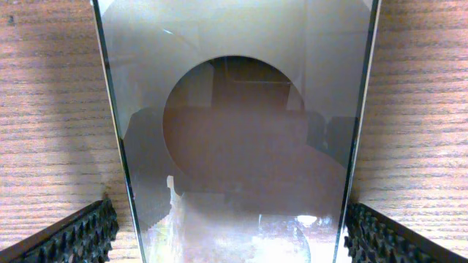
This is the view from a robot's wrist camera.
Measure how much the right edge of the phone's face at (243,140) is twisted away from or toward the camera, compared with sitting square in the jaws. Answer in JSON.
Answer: {"direction": "toward", "degrees": 1}
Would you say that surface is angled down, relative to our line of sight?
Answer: yes
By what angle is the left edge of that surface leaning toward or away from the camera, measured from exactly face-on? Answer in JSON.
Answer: {"direction": "none", "degrees": 0}
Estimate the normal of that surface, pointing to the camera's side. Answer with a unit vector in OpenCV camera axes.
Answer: (-0.04, 0.37, -0.93)
